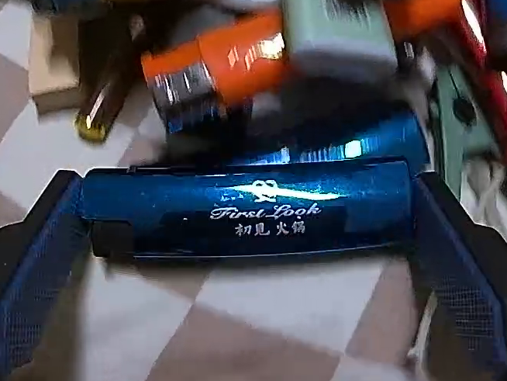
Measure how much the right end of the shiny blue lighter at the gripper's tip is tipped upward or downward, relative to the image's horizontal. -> upward by 2°
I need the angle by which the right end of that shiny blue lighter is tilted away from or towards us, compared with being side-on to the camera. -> towards us by 1°
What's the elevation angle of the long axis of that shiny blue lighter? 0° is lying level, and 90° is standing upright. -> 3°
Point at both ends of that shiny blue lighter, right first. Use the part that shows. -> [412, 200] and [81, 213]
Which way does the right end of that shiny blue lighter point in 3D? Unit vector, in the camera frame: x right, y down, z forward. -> [1.00, -0.04, 0.01]
